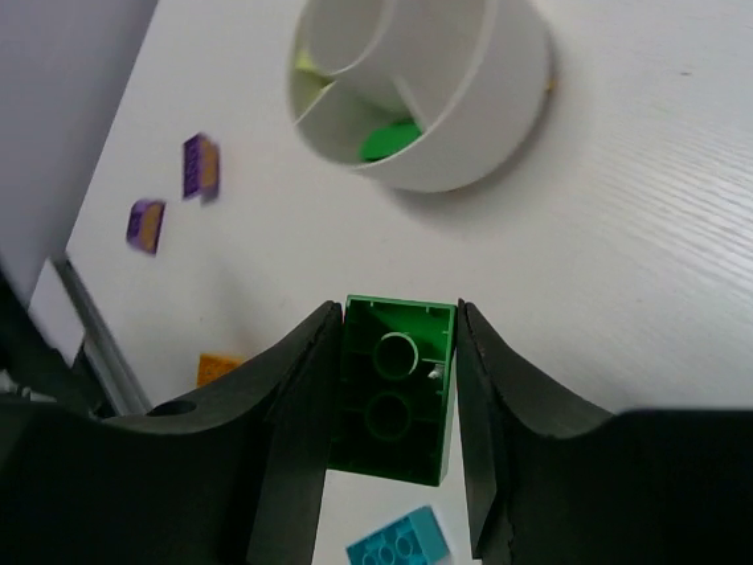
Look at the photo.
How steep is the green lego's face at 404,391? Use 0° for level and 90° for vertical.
29 deg.
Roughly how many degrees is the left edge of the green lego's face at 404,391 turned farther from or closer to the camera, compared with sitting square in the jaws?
Farther from the camera by 8 deg.
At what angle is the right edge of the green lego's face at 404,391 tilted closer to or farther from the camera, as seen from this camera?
Closer to the camera by 10 deg.
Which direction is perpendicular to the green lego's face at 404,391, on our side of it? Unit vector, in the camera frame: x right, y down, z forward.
(-0.22, -0.23, -0.95)
